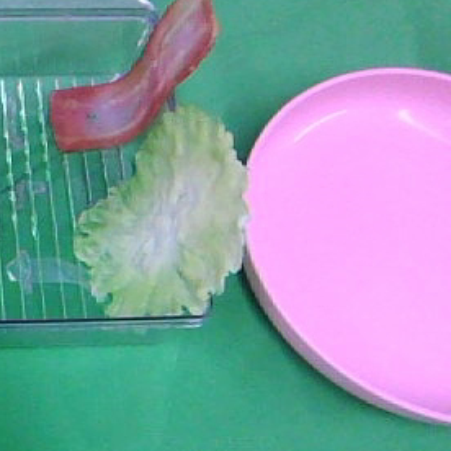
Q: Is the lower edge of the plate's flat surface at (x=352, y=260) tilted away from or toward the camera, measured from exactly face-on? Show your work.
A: Normal (right, down, forward): x=0.41, y=-0.44, z=-0.80
Result: Toward
